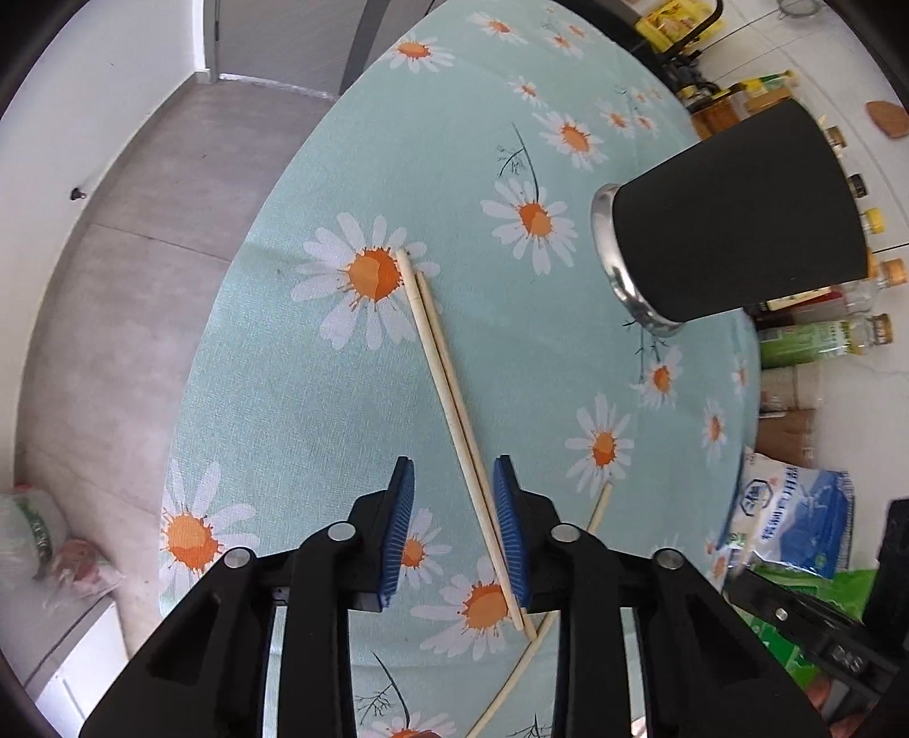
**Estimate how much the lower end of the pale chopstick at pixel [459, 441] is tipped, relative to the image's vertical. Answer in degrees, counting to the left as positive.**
-17

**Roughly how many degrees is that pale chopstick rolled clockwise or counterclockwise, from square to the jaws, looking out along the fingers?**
18 degrees counterclockwise

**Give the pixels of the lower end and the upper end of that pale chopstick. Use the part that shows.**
[520, 630] and [401, 249]

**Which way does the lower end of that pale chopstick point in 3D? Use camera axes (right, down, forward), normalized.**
x=0.29, y=0.96, z=0.01

